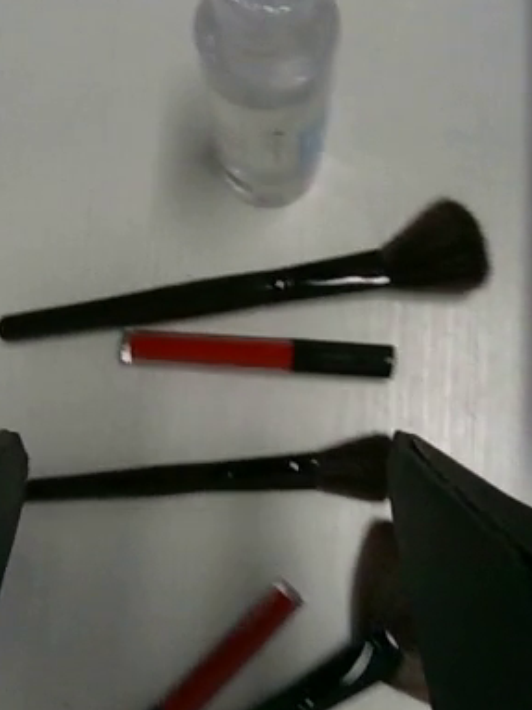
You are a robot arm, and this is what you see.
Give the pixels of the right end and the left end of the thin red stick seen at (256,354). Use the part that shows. (393,364) and (120,344)
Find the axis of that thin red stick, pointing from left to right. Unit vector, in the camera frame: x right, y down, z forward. [1.00, 0.07, -0.06]
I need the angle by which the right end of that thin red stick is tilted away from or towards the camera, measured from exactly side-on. 4 degrees towards
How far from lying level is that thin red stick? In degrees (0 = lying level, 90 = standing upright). 2 degrees
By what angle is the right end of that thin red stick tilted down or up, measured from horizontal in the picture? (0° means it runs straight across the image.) 4 degrees down
